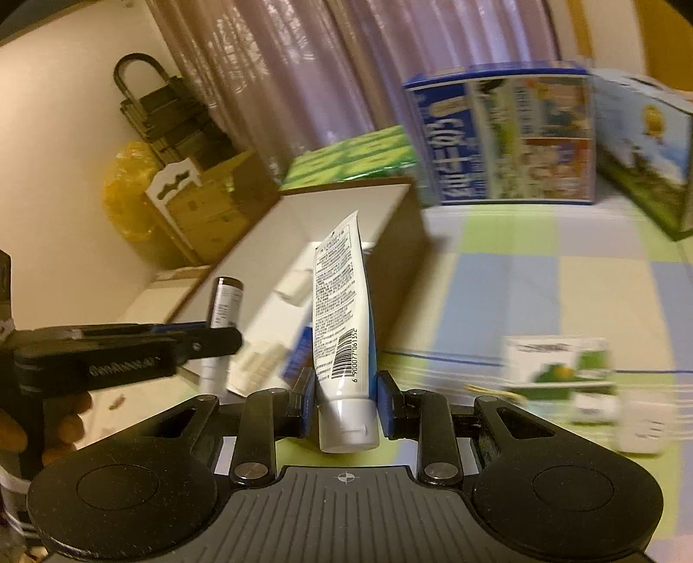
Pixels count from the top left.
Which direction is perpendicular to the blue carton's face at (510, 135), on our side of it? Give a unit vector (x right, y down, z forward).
[-0.36, 0.72, -0.59]
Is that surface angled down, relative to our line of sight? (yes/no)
yes
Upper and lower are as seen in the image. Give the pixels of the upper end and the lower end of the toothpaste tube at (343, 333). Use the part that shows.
(339, 213) and (348, 452)
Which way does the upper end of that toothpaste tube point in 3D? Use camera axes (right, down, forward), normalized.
[-0.04, -0.75, 0.66]
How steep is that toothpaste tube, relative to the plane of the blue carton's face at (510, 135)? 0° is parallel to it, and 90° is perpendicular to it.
67°
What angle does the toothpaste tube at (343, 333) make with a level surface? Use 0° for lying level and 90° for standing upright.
7°
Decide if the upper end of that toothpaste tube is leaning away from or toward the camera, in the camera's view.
away from the camera
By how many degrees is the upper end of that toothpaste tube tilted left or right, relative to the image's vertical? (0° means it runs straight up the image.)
left by 2°
